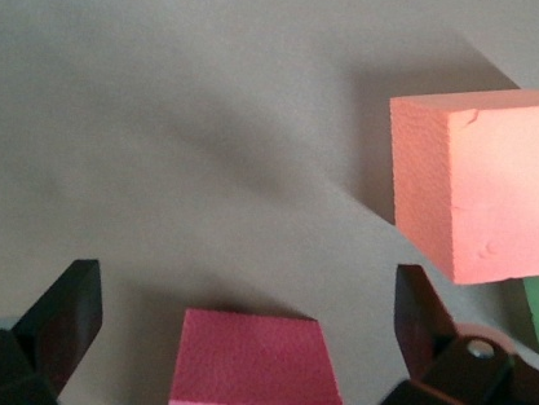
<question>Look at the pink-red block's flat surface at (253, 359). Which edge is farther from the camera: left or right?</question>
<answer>Right</answer>
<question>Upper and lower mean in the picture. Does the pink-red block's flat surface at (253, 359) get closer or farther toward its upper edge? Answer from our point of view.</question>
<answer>Farther</answer>
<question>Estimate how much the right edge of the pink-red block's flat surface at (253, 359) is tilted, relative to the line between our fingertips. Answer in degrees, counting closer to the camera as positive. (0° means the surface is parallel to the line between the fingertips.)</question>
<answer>-10</answer>
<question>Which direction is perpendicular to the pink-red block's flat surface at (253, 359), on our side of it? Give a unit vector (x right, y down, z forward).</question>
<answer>x=0.15, y=-0.95, z=-0.29</answer>
